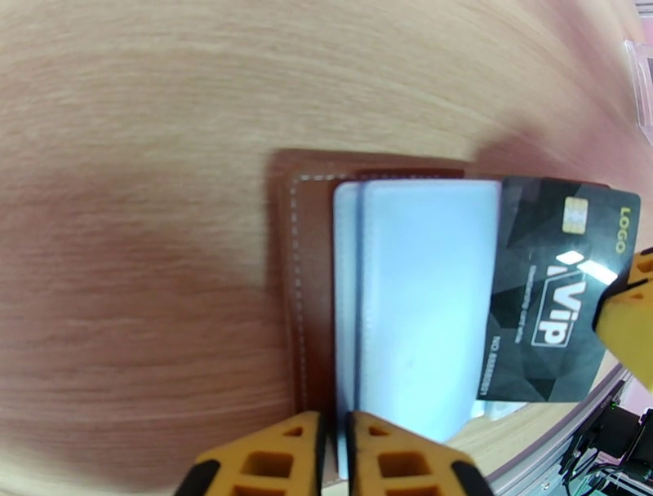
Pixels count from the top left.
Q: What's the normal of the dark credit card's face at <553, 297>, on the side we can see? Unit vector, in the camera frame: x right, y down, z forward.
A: (-0.37, 0.20, -0.90)
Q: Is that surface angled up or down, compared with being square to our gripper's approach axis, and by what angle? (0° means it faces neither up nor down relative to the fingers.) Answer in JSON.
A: {"direction": "up", "degrees": 14}
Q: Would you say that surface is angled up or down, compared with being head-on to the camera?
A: down
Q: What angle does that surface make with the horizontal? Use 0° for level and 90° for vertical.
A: 46°
